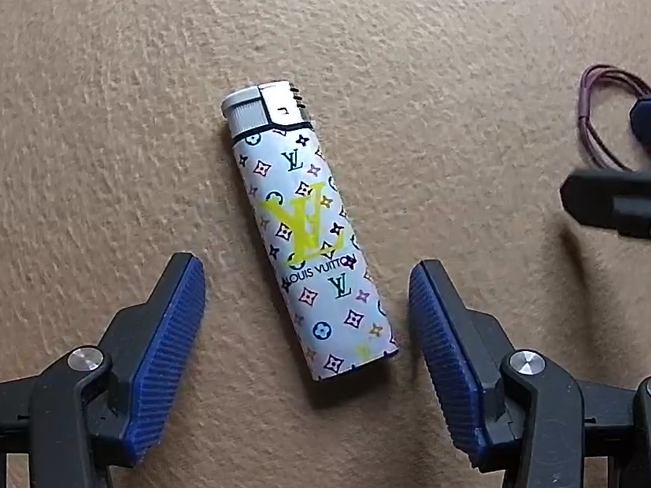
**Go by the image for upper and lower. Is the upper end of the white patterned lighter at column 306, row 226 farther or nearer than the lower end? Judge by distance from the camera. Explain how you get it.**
Ends: upper column 253, row 84; lower column 361, row 367
Axis, lower to upper (right, down, forward): (-0.36, -0.92, 0.15)
Result: Farther

